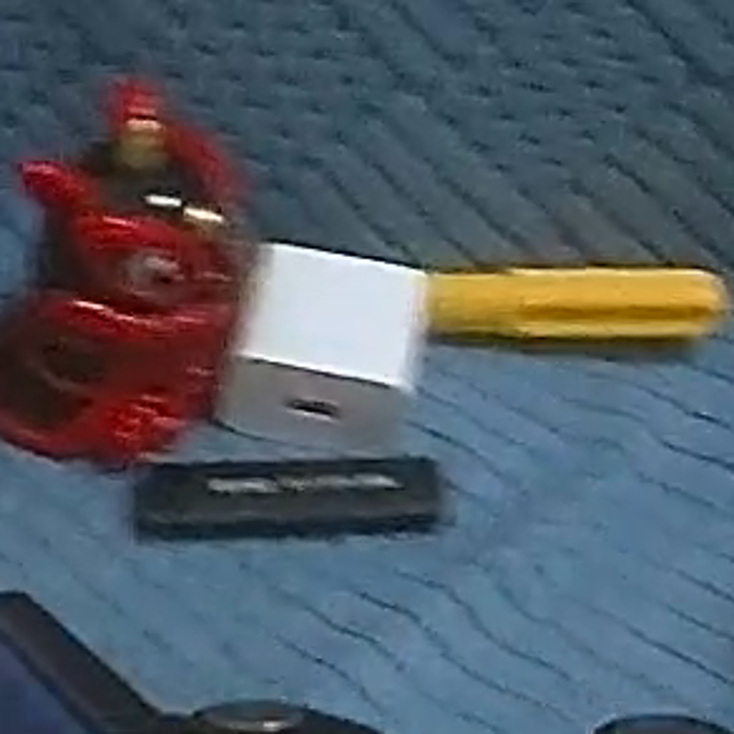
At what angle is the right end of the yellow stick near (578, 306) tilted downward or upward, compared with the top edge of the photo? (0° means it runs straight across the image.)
Down by 1 degree.
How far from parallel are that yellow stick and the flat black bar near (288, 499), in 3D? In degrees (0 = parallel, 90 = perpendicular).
11 degrees.
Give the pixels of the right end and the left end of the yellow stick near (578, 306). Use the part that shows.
(725, 308) and (430, 303)
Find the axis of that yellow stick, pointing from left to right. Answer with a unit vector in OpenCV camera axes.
(1.00, 0.03, 0.03)
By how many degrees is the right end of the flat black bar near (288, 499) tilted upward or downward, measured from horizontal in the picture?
Up by 3 degrees.
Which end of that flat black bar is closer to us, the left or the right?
Left.
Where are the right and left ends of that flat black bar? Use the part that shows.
(446, 489) and (129, 507)
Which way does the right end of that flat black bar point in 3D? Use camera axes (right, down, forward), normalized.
(0.98, -0.05, 0.21)
